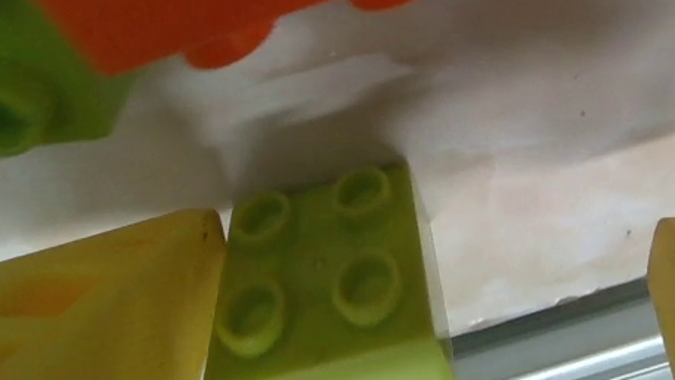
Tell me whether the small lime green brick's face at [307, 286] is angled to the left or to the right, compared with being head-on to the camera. To the left
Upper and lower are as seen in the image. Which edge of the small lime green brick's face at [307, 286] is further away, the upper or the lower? The upper edge
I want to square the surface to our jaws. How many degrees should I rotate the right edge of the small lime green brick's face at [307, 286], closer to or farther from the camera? Turn it 9 deg farther from the camera
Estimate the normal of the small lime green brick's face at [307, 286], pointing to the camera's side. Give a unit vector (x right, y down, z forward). x=-0.27, y=-0.61, z=-0.75
